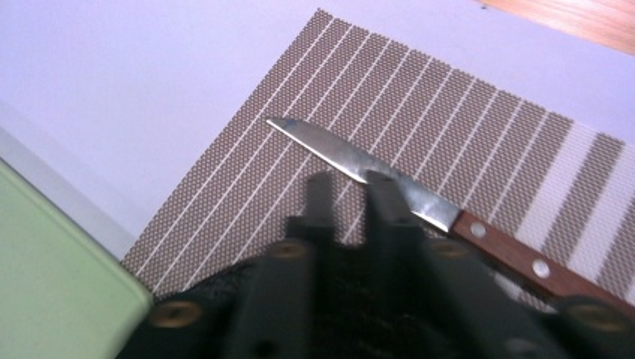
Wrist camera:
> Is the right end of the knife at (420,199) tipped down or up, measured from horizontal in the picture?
Down.
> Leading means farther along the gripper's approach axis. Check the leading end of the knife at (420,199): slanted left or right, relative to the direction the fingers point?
Left.
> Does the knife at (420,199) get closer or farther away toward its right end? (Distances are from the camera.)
Closer.
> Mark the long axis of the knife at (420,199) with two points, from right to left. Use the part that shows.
(630,324) and (272,111)
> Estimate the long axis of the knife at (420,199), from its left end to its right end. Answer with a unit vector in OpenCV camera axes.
[0.77, 0.51, -0.39]
